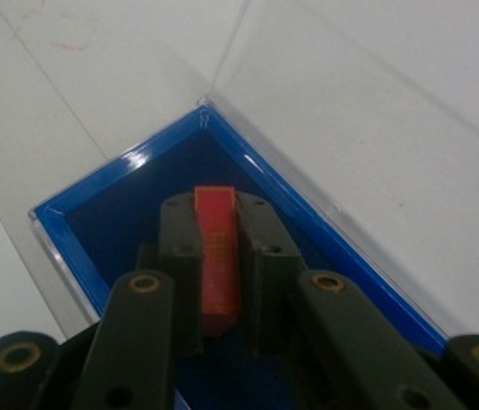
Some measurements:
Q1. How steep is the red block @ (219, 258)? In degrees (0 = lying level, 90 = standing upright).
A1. 4°

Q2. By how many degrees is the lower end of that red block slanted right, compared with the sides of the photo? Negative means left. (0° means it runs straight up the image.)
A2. 2

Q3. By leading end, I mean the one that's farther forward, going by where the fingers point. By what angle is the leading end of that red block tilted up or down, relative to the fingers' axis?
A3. Up by 42°

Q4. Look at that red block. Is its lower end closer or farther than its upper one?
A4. Closer

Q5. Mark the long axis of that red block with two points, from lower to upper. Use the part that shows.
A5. (222, 335) and (217, 186)

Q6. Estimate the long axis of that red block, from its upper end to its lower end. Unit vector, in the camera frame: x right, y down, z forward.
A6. (0.06, 0.87, -0.49)

